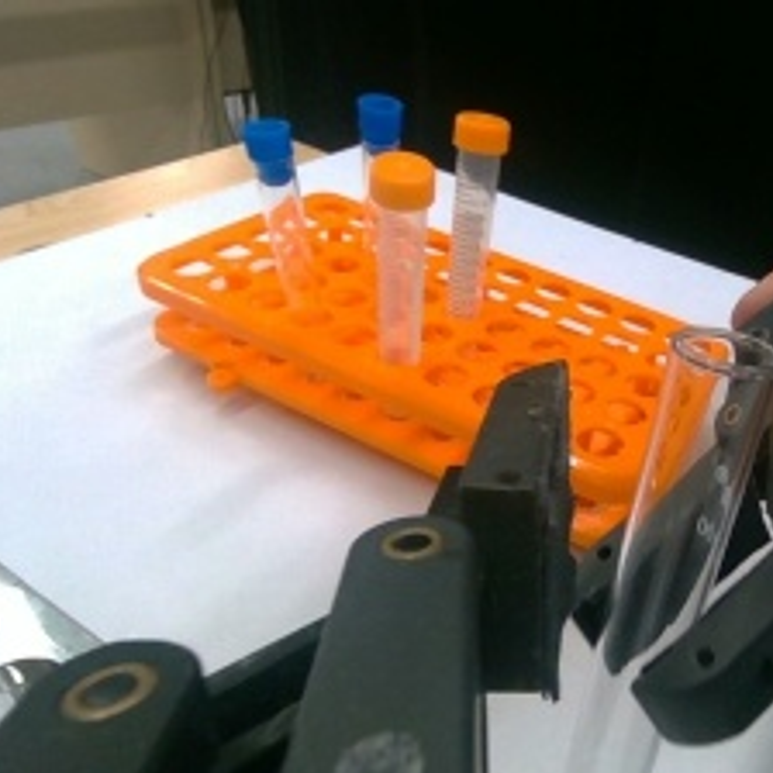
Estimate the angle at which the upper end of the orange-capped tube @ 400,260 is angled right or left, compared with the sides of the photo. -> right by 2°
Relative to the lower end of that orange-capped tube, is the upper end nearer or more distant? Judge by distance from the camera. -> nearer
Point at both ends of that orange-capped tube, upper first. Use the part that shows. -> 403,152 and 397,364
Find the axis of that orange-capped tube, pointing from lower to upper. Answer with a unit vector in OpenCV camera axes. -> x=0.01, y=-0.69, z=-0.72
